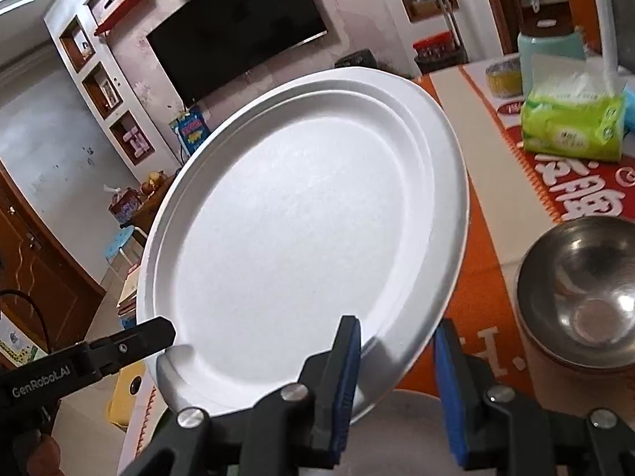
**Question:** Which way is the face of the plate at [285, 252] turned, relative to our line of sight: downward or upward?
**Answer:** Upward.

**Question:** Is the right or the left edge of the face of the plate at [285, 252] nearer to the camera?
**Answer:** The right edge.

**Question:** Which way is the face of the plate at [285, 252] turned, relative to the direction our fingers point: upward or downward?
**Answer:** Upward.

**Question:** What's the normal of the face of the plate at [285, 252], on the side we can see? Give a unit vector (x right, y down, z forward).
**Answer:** [-0.55, -0.40, -0.74]

